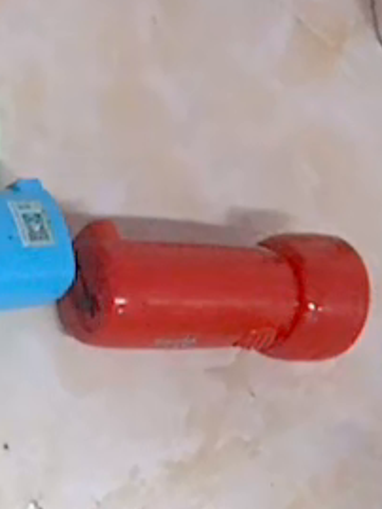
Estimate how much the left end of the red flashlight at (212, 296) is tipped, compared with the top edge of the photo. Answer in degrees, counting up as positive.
3
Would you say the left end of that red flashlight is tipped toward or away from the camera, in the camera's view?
Toward.
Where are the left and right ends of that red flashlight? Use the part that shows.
(61, 289) and (368, 303)
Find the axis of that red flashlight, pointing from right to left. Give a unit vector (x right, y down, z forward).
x=-0.76, y=-0.06, z=-0.64
